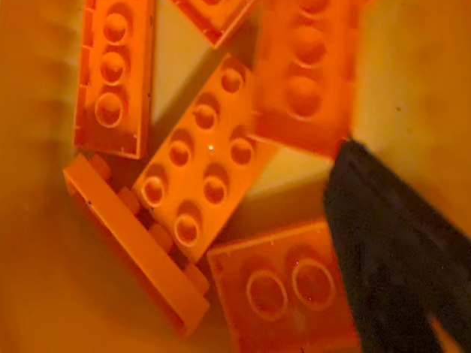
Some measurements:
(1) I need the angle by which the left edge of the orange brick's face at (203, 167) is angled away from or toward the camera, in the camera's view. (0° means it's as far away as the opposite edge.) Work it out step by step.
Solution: Normal (right, down, forward): x=-0.09, y=0.04, z=-1.00
Result: 8° away.
